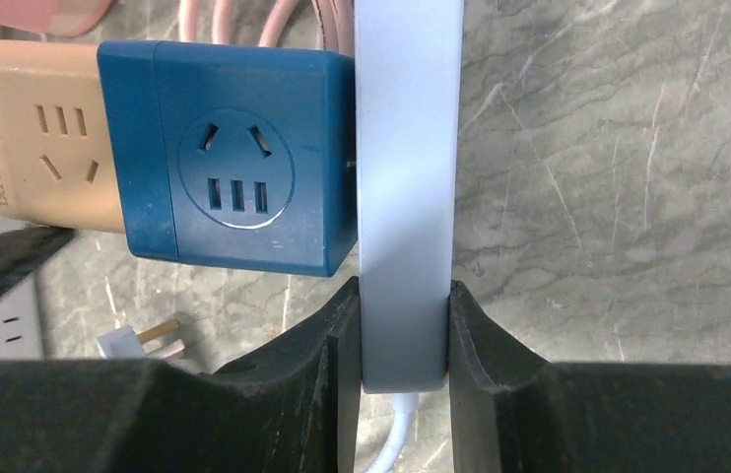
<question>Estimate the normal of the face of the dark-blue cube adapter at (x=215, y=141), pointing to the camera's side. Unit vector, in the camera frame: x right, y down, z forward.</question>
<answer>x=-0.23, y=0.30, z=-0.93</answer>
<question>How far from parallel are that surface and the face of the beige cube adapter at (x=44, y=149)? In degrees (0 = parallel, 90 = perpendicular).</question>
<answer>3 deg</answer>
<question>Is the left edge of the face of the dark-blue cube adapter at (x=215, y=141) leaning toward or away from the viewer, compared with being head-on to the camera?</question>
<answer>away</answer>
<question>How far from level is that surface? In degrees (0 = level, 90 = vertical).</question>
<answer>17 deg</answer>
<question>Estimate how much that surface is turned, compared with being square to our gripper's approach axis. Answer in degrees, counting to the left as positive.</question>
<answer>6</answer>
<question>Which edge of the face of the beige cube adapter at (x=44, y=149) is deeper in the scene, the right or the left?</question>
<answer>left</answer>
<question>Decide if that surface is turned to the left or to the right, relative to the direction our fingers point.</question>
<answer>left</answer>
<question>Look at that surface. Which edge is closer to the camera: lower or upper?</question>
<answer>upper</answer>
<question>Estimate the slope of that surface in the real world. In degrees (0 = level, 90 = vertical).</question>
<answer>15 deg</answer>
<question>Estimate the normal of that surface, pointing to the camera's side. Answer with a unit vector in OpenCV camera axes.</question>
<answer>x=-0.28, y=0.31, z=-0.91</answer>
